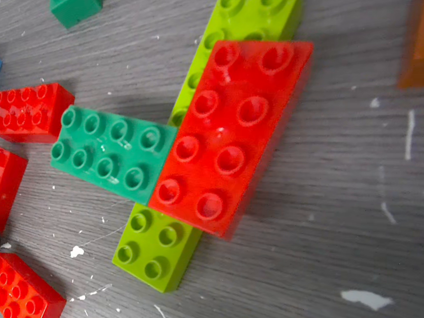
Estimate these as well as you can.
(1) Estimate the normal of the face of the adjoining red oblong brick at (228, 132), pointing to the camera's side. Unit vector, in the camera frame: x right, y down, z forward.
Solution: (-0.17, -0.29, -0.94)
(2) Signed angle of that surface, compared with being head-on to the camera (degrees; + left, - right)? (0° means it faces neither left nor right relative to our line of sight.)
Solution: 8
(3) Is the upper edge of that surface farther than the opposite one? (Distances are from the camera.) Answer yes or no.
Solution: yes
